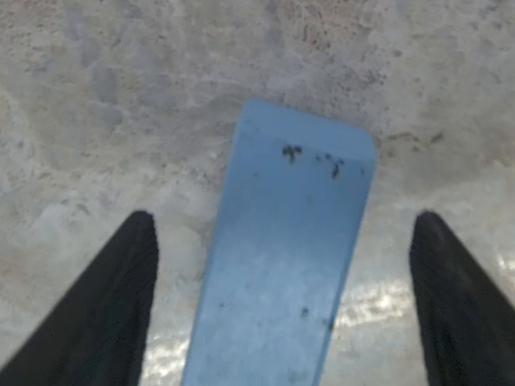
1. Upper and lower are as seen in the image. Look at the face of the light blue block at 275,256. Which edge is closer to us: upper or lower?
upper
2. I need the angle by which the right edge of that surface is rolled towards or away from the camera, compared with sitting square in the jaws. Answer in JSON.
{"direction": "towards", "degrees": 3}
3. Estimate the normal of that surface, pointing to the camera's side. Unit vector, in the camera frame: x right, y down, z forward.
(-0.13, 0.52, -0.84)
